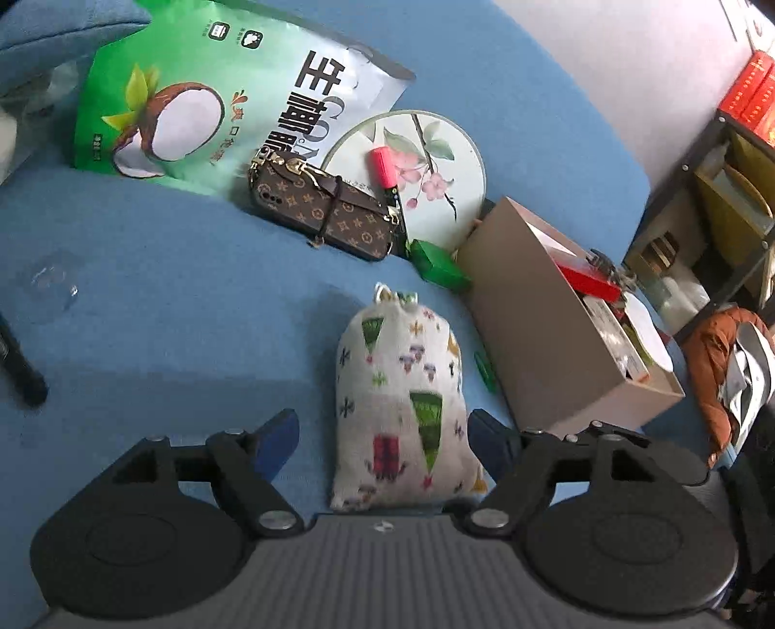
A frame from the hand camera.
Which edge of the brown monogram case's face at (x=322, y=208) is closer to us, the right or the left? left
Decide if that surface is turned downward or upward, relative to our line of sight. up
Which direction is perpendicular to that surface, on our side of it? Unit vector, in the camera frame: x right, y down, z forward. (0.58, -0.17, -0.80)
